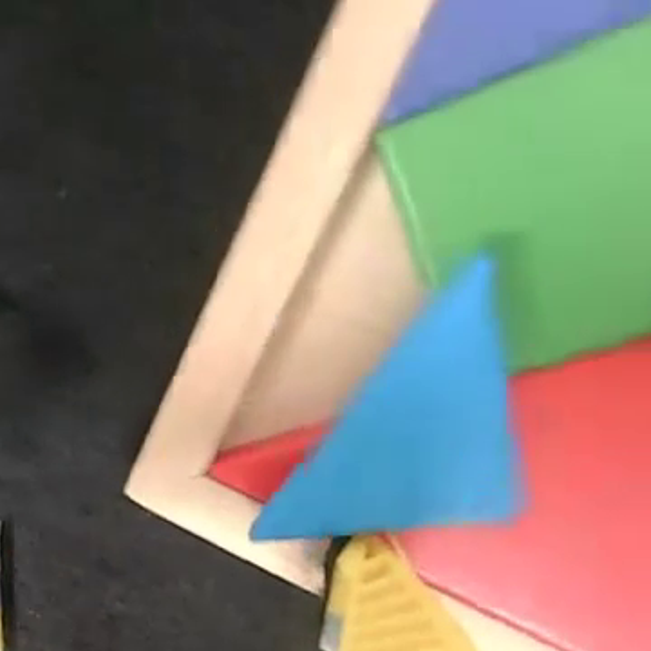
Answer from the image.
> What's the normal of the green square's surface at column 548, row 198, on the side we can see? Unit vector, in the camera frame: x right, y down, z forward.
x=0.00, y=0.17, z=-0.98
